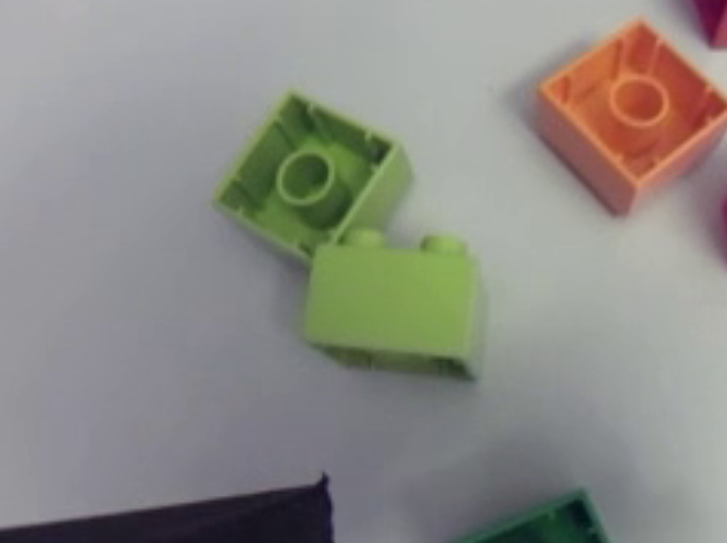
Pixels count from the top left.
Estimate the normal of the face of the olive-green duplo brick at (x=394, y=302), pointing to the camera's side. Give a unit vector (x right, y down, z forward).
x=-0.23, y=-0.26, z=-0.94
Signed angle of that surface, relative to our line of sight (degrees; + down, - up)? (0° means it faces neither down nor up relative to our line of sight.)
-13
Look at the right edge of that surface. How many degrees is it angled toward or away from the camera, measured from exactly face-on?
toward by 11°
